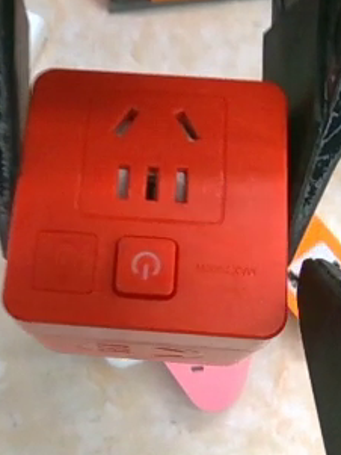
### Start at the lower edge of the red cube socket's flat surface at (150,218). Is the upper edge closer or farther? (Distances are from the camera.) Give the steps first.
Normal (right, down, forward): [0.06, -0.27, -0.96]
Result: farther

